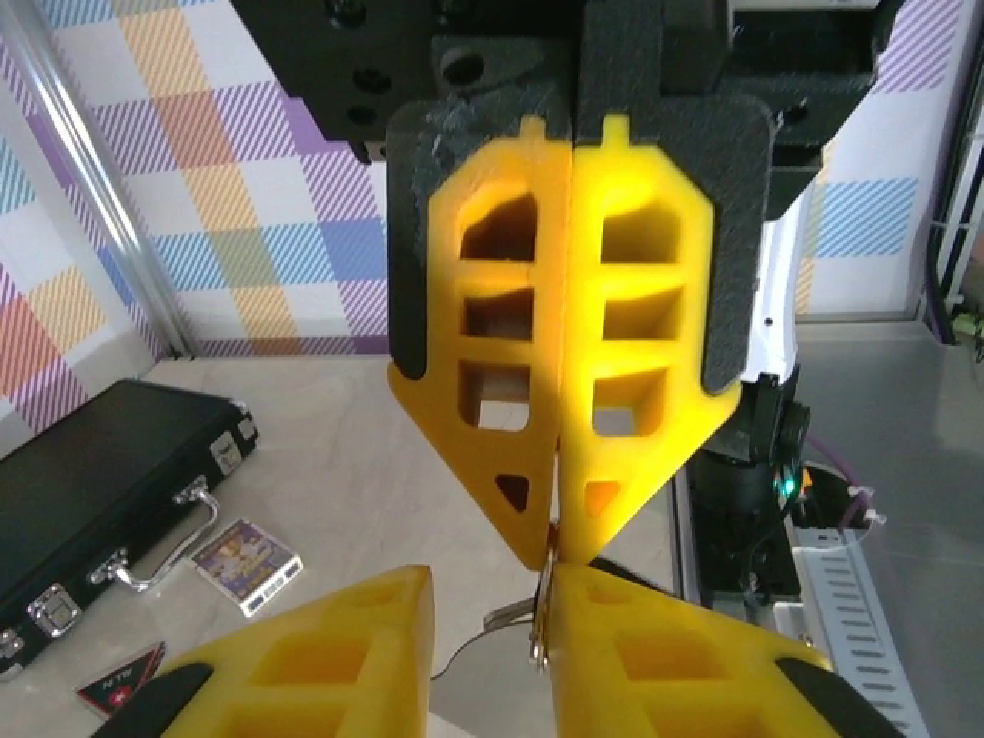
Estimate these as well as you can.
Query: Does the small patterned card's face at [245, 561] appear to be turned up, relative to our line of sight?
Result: Yes.
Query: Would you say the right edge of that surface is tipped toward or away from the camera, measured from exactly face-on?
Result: Toward.
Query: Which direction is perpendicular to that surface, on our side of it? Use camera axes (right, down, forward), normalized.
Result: [-0.12, -0.82, -0.57]
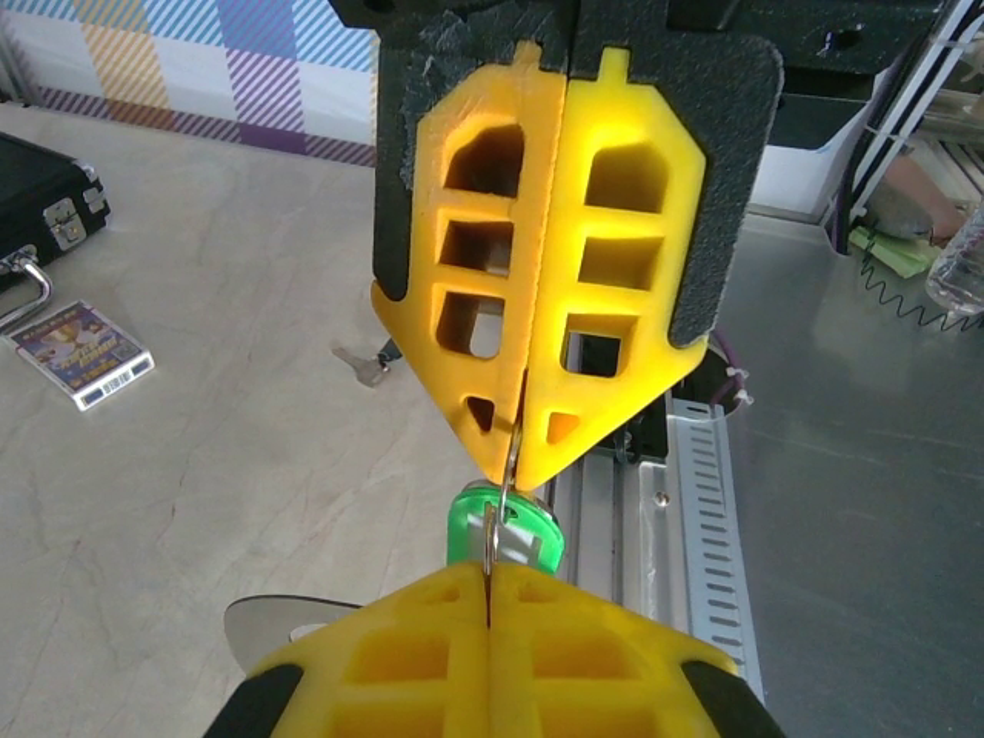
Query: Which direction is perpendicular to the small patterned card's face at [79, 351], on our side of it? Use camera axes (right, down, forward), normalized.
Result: [0.13, -0.65, -0.75]
